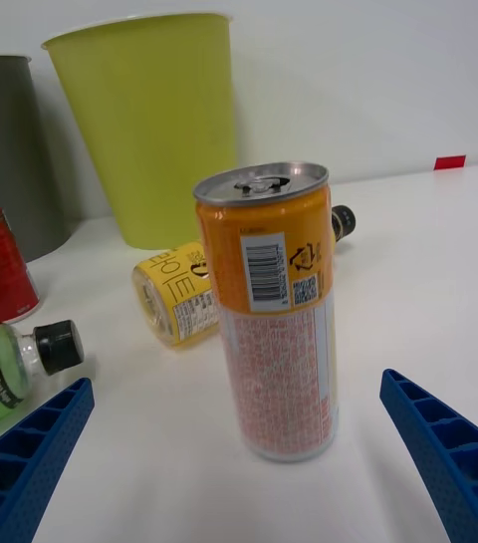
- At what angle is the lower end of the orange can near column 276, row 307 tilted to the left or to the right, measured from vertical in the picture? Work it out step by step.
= Ends: lower column 290, row 460; upper column 262, row 165
Result: Right by 5°.
